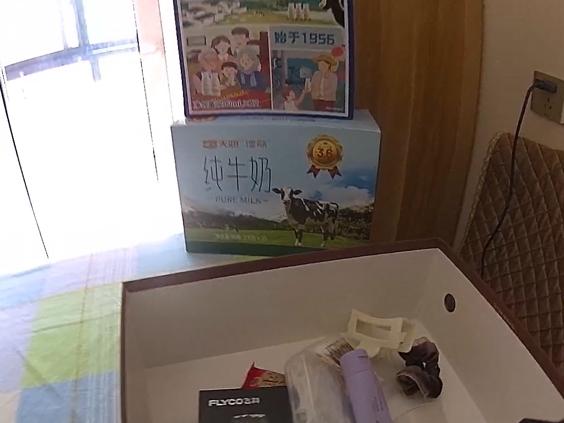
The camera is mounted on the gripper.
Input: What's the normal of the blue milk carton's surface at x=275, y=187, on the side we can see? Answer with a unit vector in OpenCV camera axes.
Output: [-0.07, 0.42, -0.91]
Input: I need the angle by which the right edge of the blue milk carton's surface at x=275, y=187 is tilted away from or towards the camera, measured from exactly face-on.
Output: towards the camera by 5°
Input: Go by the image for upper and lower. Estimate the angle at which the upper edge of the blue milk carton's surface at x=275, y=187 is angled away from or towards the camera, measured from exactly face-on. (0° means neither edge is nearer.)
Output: towards the camera by 21°
